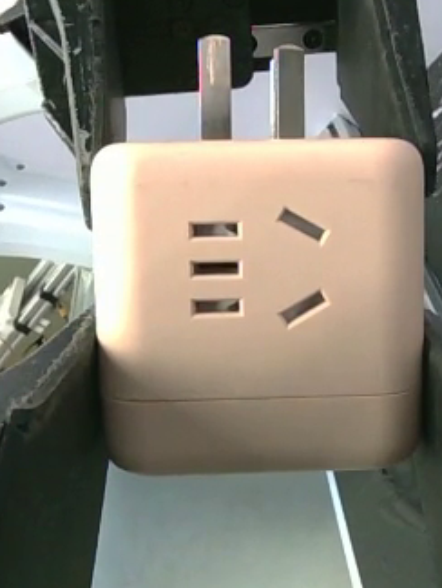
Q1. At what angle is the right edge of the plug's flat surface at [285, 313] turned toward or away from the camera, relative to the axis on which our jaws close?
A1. Away from the camera by 2°

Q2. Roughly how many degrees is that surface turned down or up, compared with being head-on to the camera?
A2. Down by 11°

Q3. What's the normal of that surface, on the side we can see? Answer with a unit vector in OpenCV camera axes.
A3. x=-0.03, y=0.17, z=-0.99

